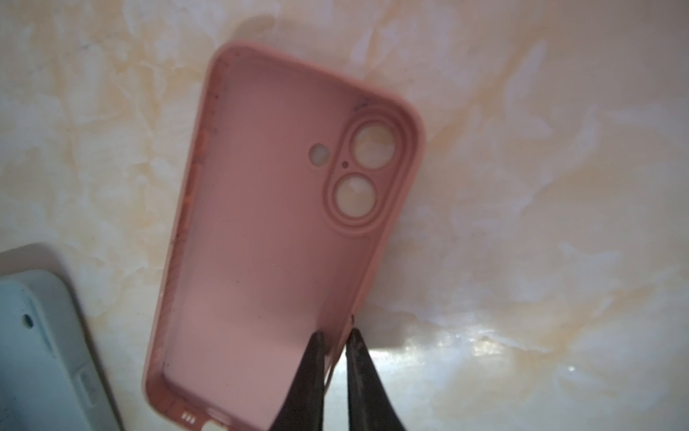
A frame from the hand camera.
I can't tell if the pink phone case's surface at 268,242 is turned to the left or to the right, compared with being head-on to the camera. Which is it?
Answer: left
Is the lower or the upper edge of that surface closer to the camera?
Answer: upper
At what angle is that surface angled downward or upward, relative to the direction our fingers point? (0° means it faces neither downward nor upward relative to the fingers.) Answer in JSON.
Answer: {"direction": "up", "degrees": 17}
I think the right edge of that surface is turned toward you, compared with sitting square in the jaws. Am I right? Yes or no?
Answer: yes
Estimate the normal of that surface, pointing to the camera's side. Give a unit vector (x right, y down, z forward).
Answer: x=-0.11, y=0.20, z=-0.97
